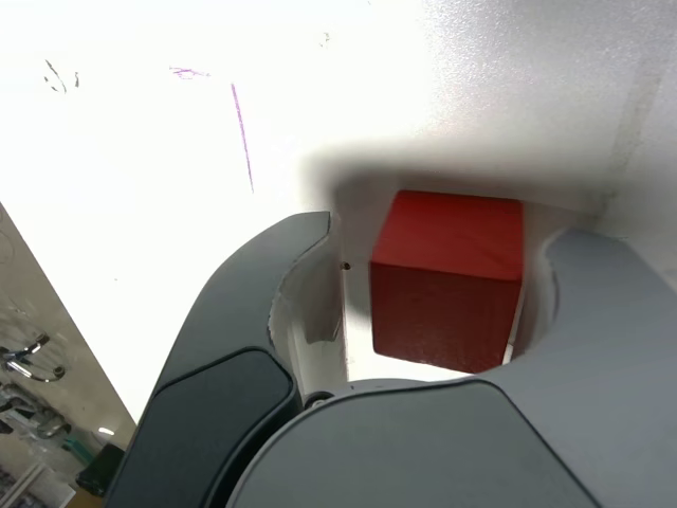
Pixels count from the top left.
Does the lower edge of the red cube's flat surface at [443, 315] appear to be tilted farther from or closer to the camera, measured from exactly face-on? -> farther from the camera
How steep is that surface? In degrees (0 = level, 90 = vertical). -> 6°
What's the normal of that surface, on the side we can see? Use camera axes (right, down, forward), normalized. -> (-0.33, 0.53, -0.78)
